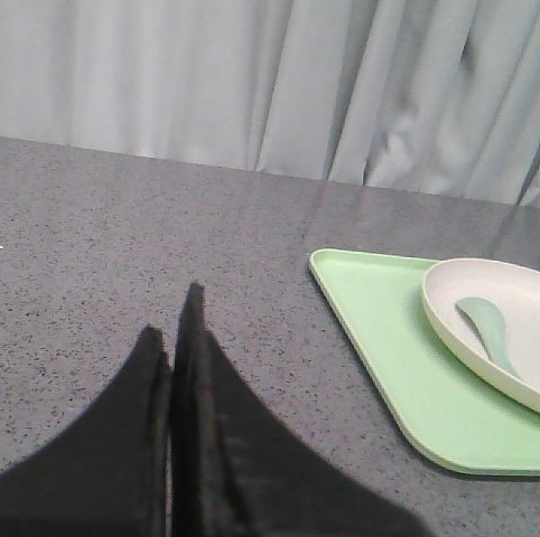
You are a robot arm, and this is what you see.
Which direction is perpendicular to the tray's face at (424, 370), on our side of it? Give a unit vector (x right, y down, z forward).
(0.26, -0.84, -0.47)
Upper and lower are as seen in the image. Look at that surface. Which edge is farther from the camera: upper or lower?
the upper edge
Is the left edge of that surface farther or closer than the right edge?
closer
